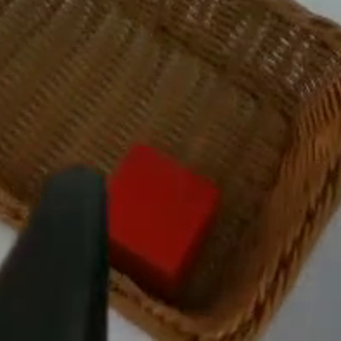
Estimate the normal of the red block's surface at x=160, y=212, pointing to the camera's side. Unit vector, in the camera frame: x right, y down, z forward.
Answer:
[0.10, -0.48, -0.87]
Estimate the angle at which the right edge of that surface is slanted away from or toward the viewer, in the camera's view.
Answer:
away from the viewer by 6°
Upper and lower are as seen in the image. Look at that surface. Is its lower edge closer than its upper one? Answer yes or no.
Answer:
yes
